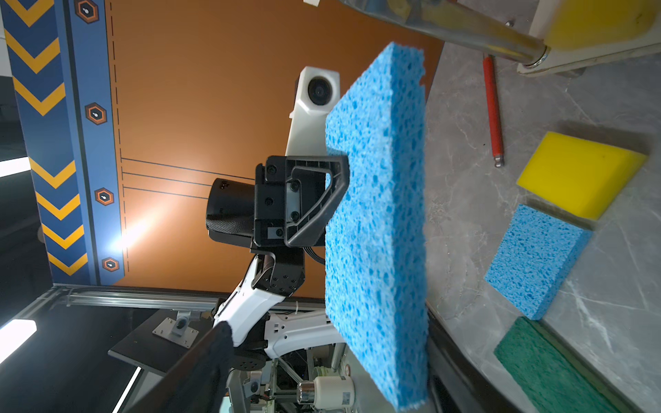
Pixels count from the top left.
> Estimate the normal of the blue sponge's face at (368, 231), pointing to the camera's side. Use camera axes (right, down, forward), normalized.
x=-0.94, y=-0.02, z=-0.34
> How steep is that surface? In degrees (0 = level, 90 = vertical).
8°.
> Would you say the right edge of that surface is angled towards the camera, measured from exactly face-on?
Yep.
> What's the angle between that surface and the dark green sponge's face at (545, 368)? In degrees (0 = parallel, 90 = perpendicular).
10°.
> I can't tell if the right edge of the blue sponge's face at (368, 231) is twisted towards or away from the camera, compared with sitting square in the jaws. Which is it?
Towards.
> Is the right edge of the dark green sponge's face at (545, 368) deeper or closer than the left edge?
Closer.
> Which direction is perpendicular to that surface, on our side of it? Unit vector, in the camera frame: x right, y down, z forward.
x=-0.95, y=-0.16, z=-0.26
